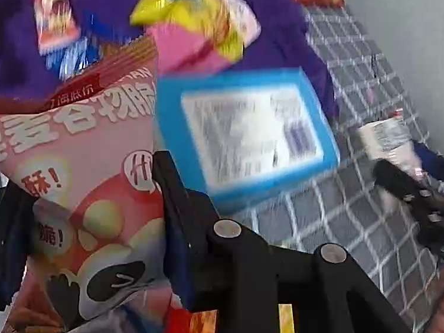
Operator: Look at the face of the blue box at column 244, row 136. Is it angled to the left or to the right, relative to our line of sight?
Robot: To the right.
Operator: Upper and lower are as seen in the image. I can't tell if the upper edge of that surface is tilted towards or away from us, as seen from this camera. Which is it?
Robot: Away from us.
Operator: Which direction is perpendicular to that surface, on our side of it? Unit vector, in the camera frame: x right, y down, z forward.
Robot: [0.54, -0.32, -0.78]
